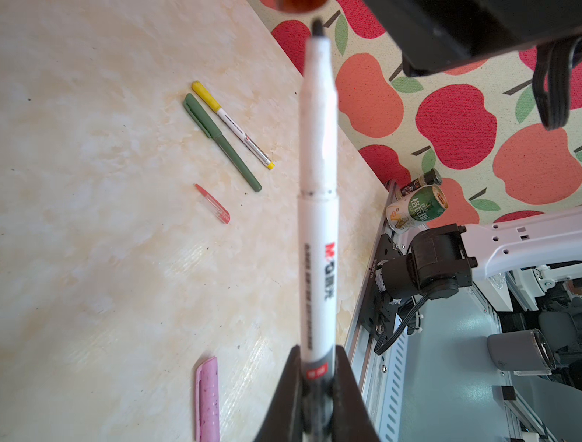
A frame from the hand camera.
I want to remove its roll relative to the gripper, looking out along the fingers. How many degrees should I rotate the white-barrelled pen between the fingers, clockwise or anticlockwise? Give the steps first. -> Ends: upper (318,19); lower (317,440)
Axis, lower to upper (right, down, forward): (-0.03, -0.95, -0.31)
Fingers: (0.08, -0.46, 0.88)
Result: 0°
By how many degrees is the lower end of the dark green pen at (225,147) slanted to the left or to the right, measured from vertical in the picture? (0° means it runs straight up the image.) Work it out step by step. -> Ends: lower (260,190); upper (184,96)
Result: 39° right
